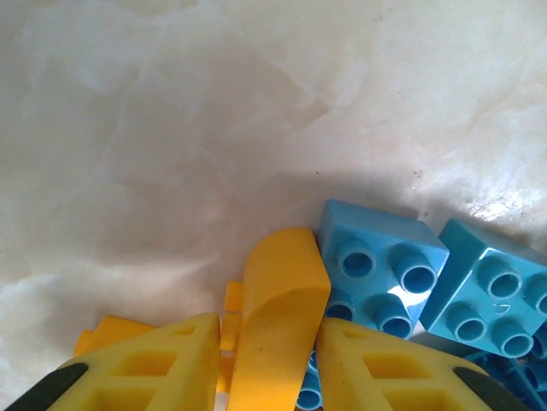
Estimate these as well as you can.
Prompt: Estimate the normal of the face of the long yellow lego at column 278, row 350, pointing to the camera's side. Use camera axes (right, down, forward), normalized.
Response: x=0.05, y=0.36, z=-0.93

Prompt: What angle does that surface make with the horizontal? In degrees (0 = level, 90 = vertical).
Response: 2°

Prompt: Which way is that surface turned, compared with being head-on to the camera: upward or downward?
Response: downward

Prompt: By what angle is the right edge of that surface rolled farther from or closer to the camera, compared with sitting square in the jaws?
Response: 3° farther from the camera

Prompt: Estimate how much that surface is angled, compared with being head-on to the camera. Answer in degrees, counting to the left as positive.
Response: -5

